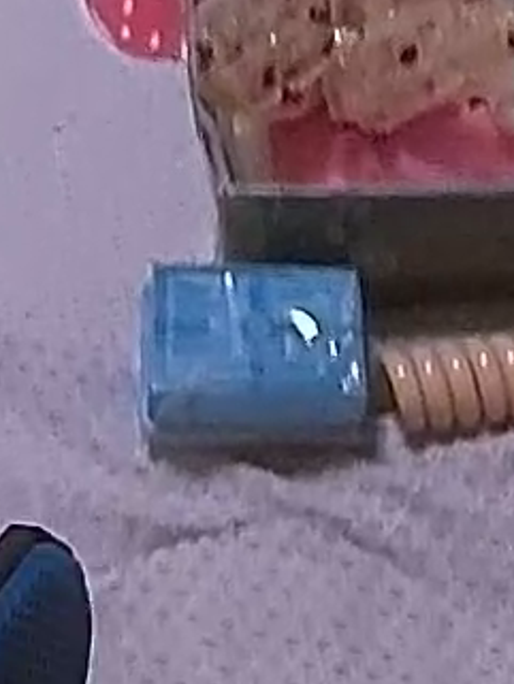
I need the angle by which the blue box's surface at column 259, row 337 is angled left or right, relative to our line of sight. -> 1 degree right
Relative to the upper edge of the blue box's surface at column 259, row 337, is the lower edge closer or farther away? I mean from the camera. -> closer
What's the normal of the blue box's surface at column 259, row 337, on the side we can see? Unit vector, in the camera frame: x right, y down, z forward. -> [0.02, -0.43, -0.90]
